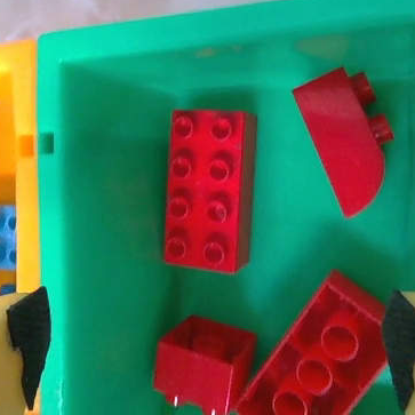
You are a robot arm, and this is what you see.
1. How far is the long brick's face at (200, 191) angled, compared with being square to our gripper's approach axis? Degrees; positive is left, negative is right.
21
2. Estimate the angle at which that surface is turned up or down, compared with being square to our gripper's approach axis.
28 degrees up
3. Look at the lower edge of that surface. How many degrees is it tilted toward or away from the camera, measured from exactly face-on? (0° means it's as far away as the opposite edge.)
3 degrees away
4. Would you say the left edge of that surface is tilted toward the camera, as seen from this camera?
no
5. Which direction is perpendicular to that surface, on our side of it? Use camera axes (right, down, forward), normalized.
x=-0.32, y=0.09, z=-0.94
